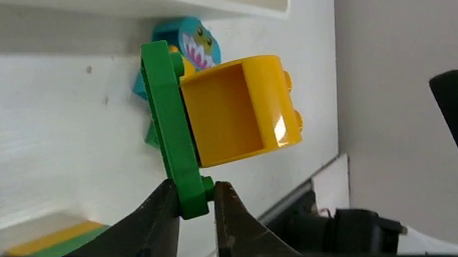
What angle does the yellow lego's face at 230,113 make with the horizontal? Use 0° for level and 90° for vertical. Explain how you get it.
Normal (right, down, forward): x=-0.21, y=0.01, z=-0.98
Up: x=0.84, y=0.02, z=-0.54
Result: 69 deg.
